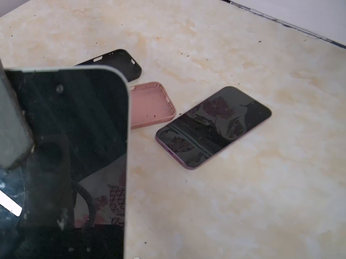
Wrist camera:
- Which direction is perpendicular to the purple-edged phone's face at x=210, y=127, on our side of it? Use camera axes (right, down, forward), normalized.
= x=0.28, y=-0.60, z=-0.75
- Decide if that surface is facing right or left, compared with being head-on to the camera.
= Right.
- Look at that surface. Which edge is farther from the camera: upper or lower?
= The upper edge.
